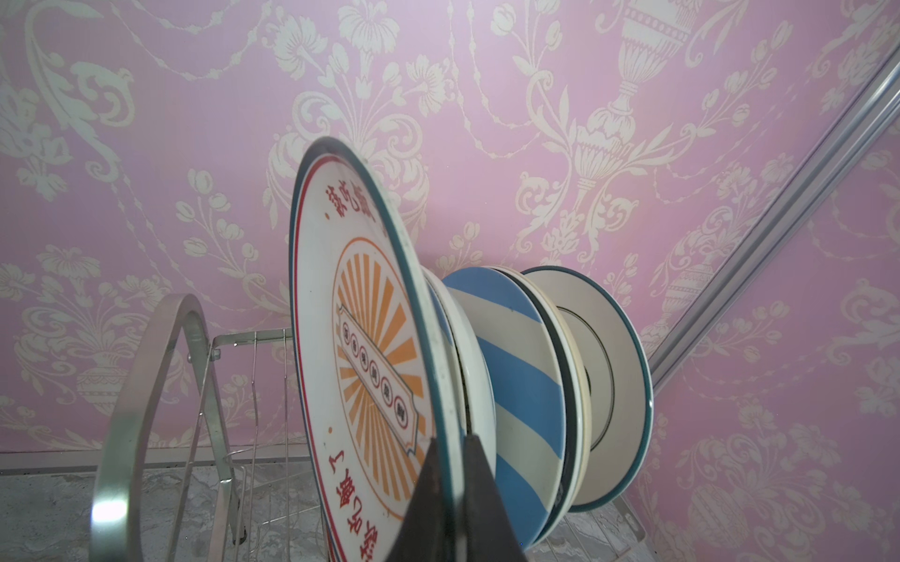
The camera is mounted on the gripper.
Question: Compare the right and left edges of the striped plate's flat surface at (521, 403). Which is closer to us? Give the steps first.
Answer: Normal (right, down, forward): x=-0.81, y=-0.18, z=-0.55
Result: The right edge

